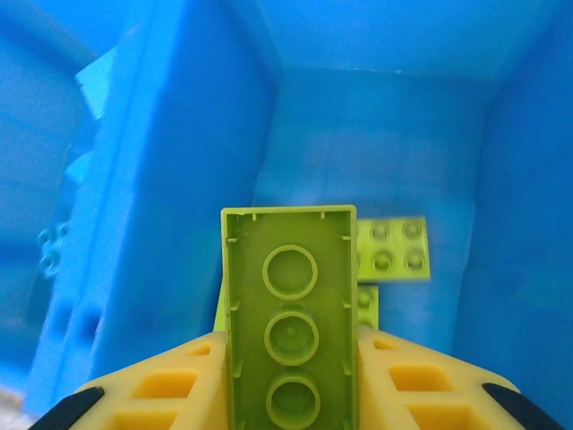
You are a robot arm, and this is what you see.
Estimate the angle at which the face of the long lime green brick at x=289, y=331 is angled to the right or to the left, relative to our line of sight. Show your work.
Normal (right, down, forward): (-0.05, -0.02, -1.00)
Result: left by 2 deg
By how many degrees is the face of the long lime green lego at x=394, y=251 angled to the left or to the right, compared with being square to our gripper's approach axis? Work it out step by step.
Normal (right, down, forward): (-0.22, -0.14, -0.96)
Fingers: (0.00, -0.42, 0.91)
Result: left by 14 deg
